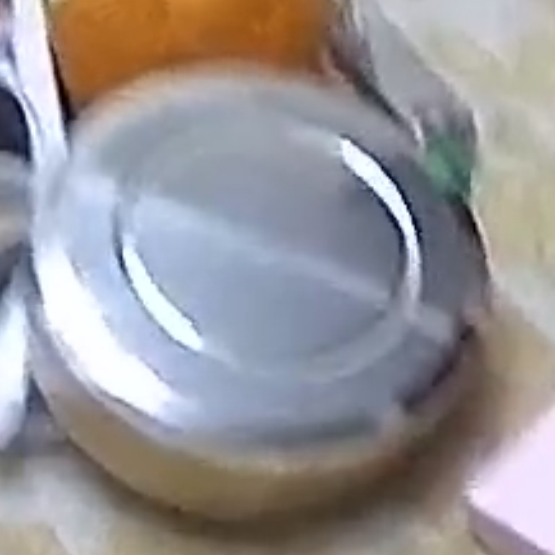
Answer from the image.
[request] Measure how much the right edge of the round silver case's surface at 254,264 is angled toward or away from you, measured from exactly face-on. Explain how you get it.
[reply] Normal (right, down, forward): x=0.12, y=-0.52, z=-0.85
Result: 7 degrees away
